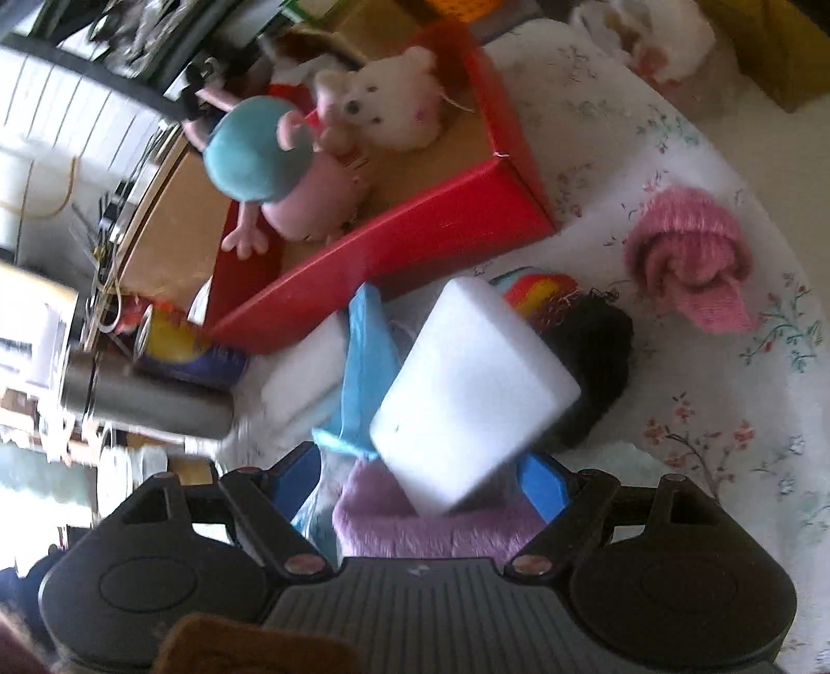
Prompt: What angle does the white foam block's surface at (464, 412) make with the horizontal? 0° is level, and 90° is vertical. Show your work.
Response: Normal (right, down, forward): x=-0.71, y=0.13, z=-0.69
Up: x=-0.60, y=-0.25, z=-0.76
Result: 23 deg

